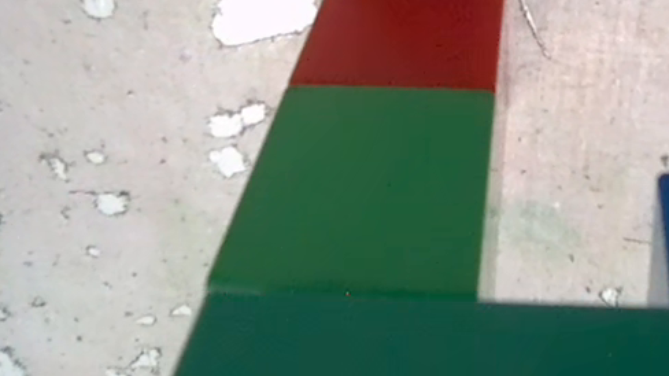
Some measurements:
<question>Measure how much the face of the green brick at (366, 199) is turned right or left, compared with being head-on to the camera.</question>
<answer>Left by 8 deg.</answer>
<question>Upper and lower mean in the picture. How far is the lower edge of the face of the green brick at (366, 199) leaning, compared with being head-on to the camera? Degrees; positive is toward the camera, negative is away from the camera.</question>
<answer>48</answer>
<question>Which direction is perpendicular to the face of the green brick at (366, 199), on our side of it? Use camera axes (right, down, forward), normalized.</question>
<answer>[-0.12, -0.75, -0.65]</answer>
